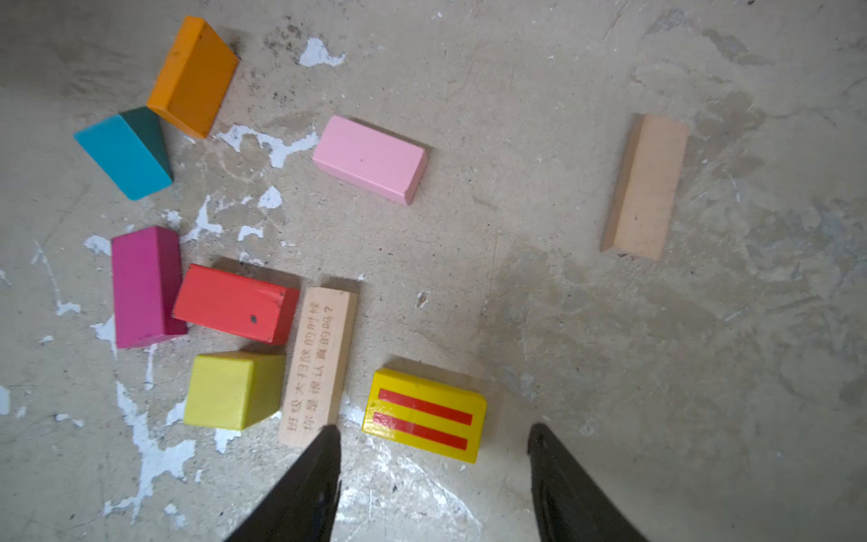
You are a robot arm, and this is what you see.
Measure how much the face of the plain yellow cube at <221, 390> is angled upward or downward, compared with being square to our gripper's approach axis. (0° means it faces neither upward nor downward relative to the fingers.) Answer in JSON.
{"direction": "up", "degrees": 35}
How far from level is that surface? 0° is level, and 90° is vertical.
1°
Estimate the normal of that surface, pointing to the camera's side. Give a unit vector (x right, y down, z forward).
x=-0.05, y=-0.14, z=-0.99
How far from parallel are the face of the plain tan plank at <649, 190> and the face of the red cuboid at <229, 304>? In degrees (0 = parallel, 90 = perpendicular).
0°
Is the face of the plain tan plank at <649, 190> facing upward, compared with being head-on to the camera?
yes
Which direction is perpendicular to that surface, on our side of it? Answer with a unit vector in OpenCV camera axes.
x=-0.06, y=-0.17, z=-0.98
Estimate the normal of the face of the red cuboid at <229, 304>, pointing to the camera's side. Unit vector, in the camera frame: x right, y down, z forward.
x=-0.05, y=-0.16, z=-0.98
